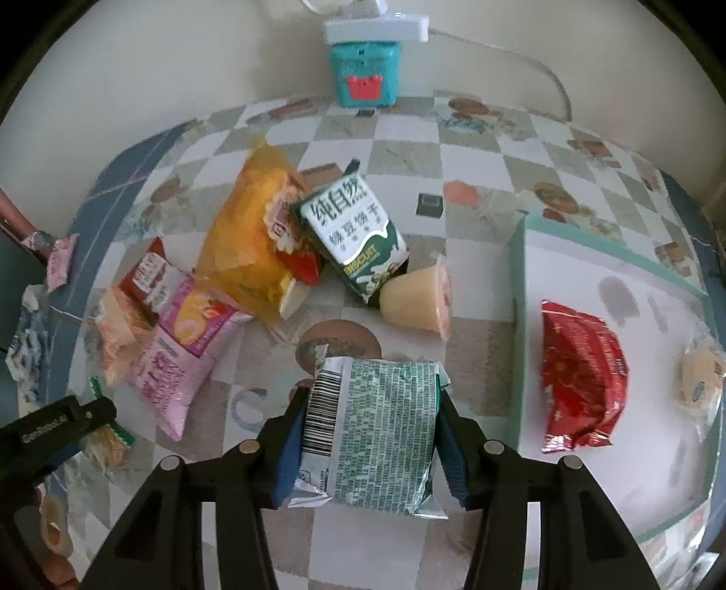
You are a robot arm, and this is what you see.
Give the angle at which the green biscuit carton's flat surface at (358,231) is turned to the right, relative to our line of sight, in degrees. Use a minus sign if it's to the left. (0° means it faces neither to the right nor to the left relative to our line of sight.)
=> 22
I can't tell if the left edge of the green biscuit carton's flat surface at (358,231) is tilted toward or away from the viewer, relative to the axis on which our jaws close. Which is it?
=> toward
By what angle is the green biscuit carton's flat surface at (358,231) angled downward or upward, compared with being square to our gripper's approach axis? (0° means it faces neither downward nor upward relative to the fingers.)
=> up by 3°
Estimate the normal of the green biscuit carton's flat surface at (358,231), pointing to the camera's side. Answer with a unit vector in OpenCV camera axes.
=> (0.39, 0.10, -0.91)
